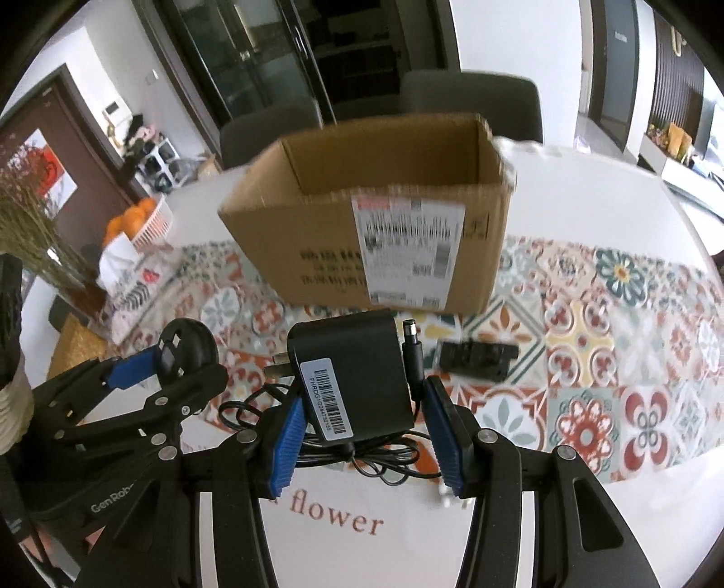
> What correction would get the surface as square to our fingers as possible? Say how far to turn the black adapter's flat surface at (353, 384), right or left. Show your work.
Normal (right, down, forward): x=0.01, y=-0.11, z=-0.99
Fingers: x=0.01, y=-0.19, z=0.98
Result: turn it 1 deg left
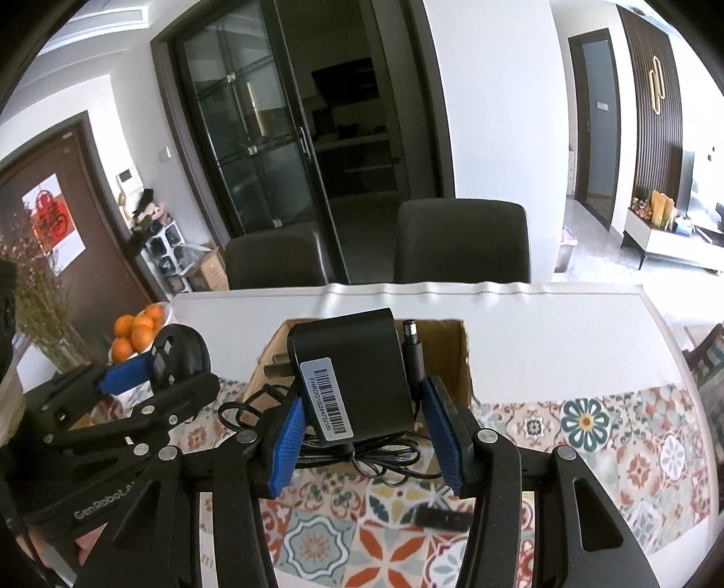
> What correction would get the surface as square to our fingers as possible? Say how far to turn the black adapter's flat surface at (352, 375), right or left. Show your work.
Normal (right, down, forward): x=-0.01, y=-0.22, z=-0.98
Fingers: x=0.01, y=-0.19, z=0.98
Result: 0 deg
